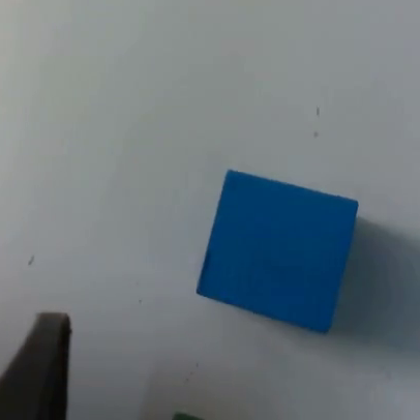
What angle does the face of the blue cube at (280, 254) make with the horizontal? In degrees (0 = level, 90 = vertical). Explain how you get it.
Normal (right, down, forward): (-0.13, -0.22, -0.97)
Up: (-0.06, -0.14, -0.99)
Result: 6°.
